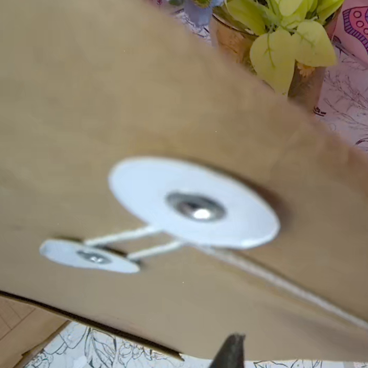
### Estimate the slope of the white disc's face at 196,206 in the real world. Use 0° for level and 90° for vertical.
86 degrees

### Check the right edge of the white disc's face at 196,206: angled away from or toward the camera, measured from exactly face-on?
toward

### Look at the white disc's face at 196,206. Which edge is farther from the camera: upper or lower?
lower

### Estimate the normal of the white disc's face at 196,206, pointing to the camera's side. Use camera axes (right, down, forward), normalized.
x=-0.34, y=0.78, z=-0.53

